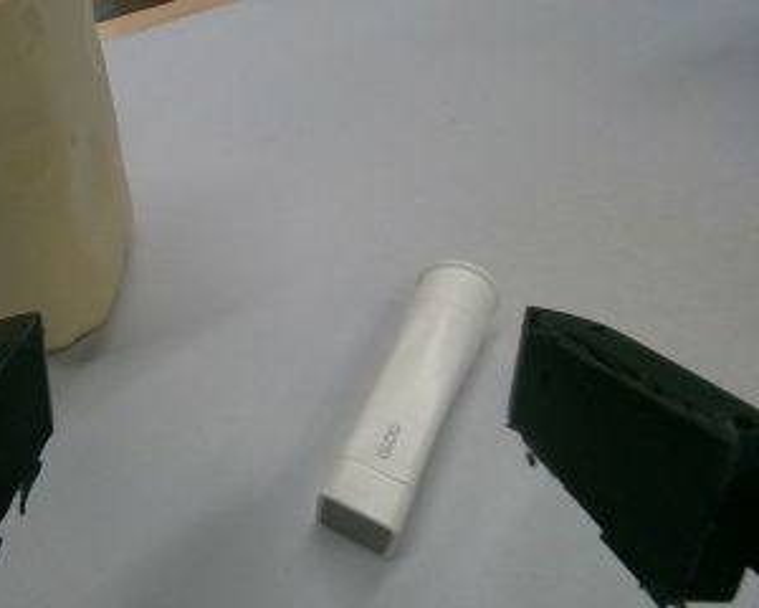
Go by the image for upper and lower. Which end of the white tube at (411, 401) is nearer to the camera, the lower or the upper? Lower.
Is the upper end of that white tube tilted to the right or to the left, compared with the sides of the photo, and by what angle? 24 degrees right.
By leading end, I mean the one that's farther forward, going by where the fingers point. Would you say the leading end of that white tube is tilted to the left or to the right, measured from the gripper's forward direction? Right.
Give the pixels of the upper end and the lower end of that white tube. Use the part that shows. (471, 264) and (350, 540)
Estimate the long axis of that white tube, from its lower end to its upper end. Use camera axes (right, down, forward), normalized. [0.35, -0.66, 0.67]
